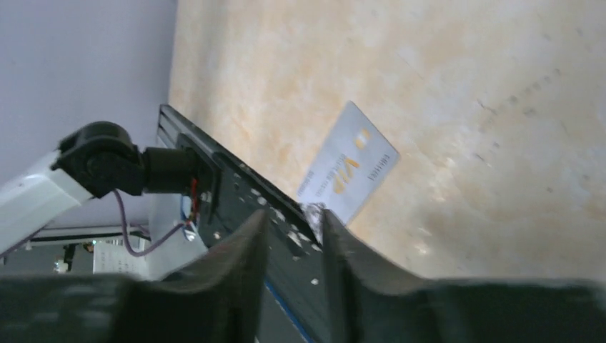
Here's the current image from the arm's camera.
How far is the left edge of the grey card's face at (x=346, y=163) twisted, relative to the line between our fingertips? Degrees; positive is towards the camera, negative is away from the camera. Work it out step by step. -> Normal (right, down, forward): (-0.82, -0.04, -0.58)
Line between the fingertips: (1.00, 0.01, 0.01)
Result: -55
